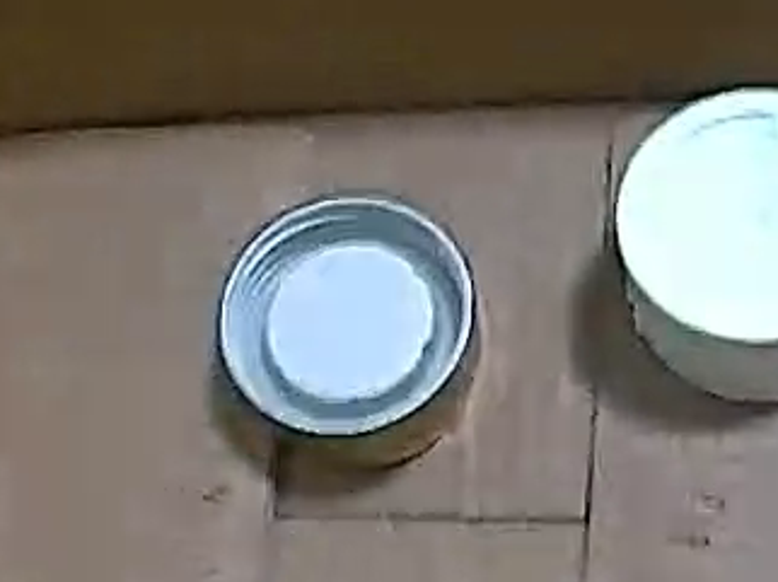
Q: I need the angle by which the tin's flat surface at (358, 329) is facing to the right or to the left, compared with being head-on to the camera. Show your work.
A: Normal (right, down, forward): (-0.16, -0.45, -0.88)
Result: To the left by 12 deg.
